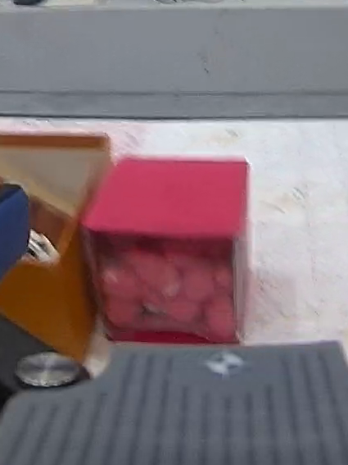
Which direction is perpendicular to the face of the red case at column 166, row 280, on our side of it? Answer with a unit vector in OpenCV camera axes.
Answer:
x=-0.17, y=0.51, z=-0.84
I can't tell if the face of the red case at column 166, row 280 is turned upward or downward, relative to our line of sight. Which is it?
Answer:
Downward
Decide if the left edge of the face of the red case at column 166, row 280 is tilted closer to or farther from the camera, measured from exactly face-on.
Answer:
Farther from the camera
